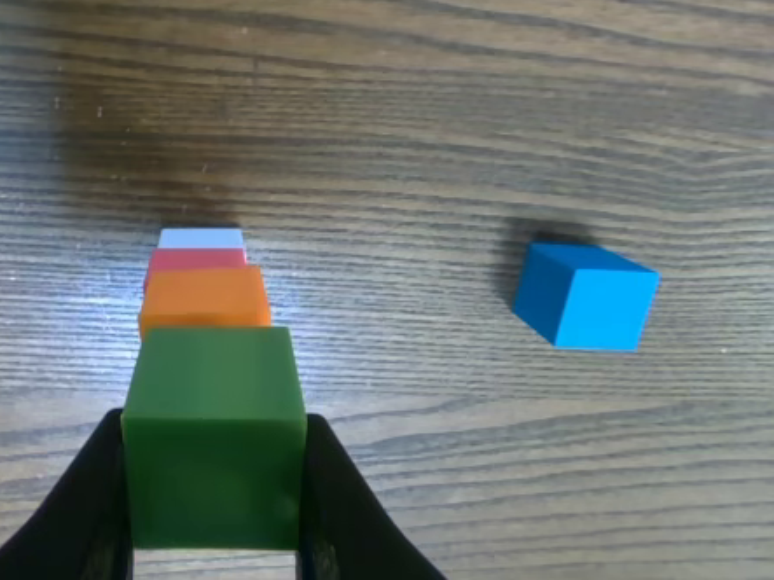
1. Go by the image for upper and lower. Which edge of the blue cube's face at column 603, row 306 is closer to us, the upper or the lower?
the upper edge
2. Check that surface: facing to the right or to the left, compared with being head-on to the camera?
to the right
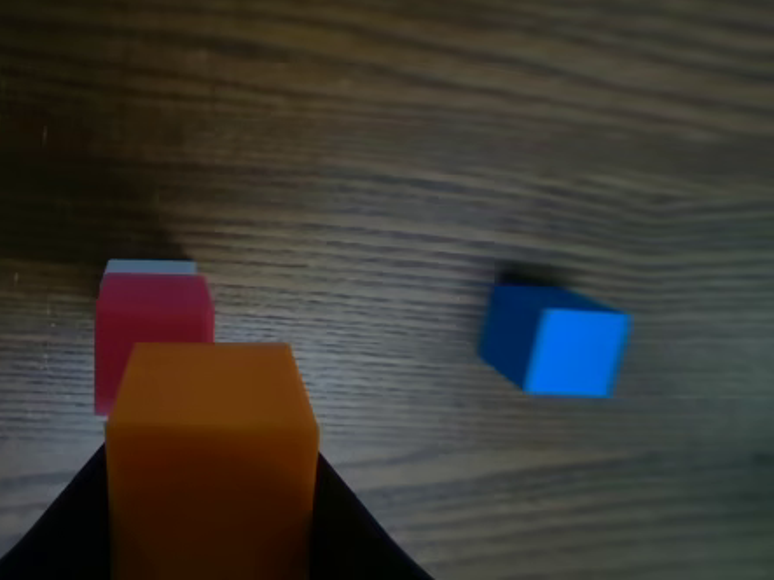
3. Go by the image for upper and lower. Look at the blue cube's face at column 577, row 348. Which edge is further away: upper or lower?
the lower edge
